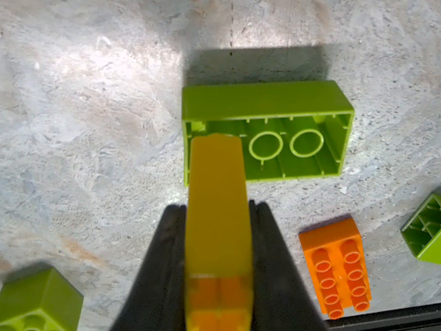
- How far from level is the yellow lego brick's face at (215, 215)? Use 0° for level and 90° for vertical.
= 86°
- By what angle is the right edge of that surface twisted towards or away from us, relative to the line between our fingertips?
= 4° away from us
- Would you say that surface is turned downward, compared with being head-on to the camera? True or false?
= false
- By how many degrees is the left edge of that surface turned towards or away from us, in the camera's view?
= 5° towards us
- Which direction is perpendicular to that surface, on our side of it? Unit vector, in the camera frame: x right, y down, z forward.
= [0.08, -0.65, -0.75]
